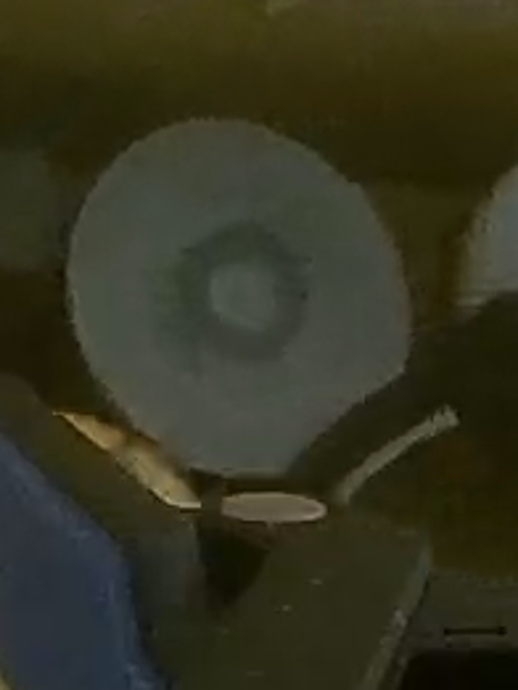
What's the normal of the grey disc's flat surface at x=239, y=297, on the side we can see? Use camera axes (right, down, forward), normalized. [0.47, -0.27, -0.84]
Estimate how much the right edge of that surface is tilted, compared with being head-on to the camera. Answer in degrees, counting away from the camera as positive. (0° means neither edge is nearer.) 29
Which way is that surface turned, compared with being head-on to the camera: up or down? up
